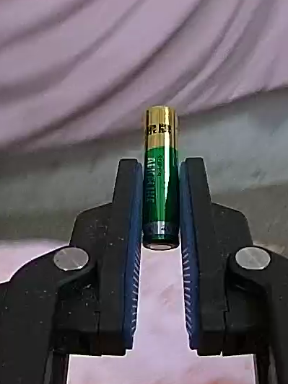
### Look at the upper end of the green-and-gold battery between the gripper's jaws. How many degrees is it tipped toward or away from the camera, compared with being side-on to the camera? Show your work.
Ends: upper (164,106); lower (160,249)
Axis, lower to upper (right, down, forward): [0.05, -0.83, 0.55]
Result: 37 degrees away from the camera

